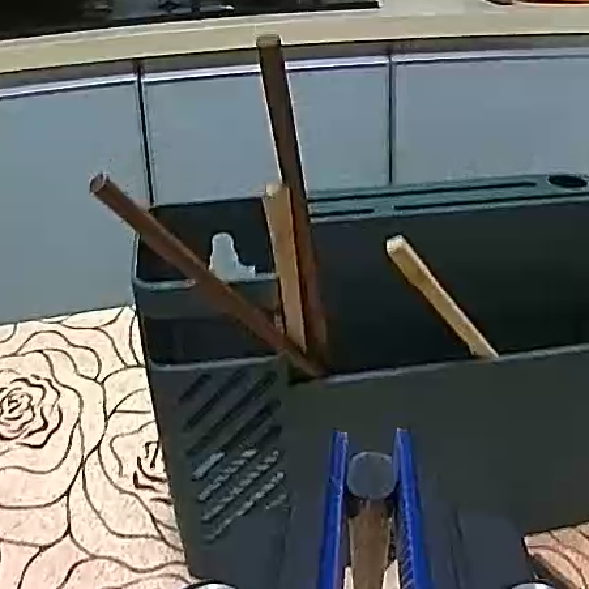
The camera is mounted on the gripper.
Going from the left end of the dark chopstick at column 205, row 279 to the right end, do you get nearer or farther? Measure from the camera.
farther
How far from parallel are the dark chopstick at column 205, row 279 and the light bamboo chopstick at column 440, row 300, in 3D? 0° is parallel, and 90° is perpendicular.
8°
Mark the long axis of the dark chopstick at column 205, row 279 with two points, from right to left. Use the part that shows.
column 320, row 378 and column 93, row 178
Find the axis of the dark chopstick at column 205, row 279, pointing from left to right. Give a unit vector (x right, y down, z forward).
[0.51, 0.50, 0.70]
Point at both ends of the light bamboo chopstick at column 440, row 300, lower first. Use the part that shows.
column 492, row 361 and column 388, row 239
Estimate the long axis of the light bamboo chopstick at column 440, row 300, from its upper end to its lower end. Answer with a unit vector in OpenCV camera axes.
[0.58, 0.55, 0.60]
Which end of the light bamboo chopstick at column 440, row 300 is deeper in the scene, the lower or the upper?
the lower end
